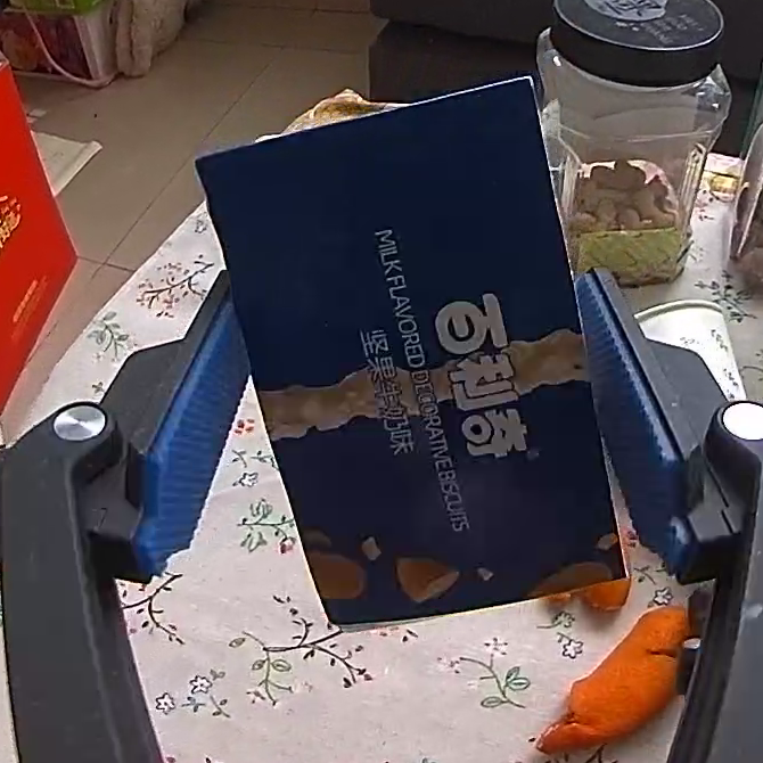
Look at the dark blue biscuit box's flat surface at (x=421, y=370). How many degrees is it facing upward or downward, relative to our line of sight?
17 deg downward
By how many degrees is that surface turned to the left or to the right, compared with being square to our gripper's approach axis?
6 deg to the left
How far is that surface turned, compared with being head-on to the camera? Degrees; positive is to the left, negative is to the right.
5
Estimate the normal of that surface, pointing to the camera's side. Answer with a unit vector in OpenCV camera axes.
x=-0.13, y=0.31, z=-0.94
